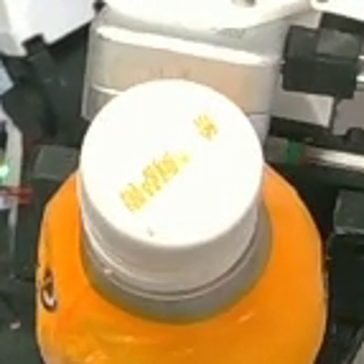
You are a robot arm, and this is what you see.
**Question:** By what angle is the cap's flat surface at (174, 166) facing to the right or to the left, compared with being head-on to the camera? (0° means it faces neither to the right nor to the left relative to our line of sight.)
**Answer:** 0 degrees

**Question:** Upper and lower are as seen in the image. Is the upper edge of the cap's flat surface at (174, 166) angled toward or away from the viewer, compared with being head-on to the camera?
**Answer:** away from the viewer

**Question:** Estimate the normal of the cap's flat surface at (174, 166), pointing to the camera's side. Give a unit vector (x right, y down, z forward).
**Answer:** [0.01, -0.30, -0.95]

